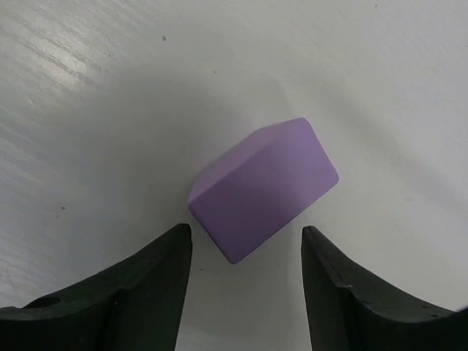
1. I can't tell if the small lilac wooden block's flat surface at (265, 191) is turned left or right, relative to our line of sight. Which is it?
Right.
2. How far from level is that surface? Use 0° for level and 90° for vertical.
4 deg.
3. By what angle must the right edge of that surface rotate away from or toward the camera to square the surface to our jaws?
Turn it toward the camera by 18 deg.
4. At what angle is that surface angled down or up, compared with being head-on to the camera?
Down by 12 deg.
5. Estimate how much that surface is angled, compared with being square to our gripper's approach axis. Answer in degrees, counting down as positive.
-39
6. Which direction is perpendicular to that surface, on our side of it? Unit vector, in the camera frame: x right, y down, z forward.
[0.23, 0.16, -0.96]
